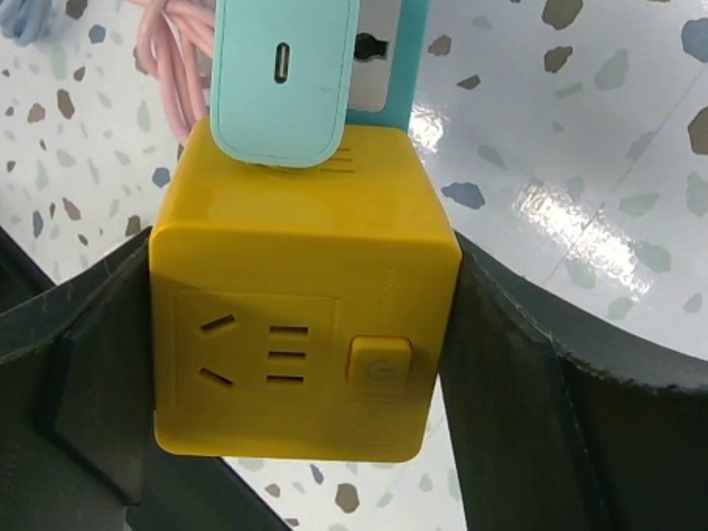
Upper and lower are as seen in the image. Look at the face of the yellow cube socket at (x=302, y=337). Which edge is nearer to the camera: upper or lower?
The upper edge
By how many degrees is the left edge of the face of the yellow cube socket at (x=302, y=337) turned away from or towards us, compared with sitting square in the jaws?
Towards us by 1°
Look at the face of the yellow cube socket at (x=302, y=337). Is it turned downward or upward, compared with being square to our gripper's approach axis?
Upward
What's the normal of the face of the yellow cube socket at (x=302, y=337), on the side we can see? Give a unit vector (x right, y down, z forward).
(0.08, 0.49, -0.87)
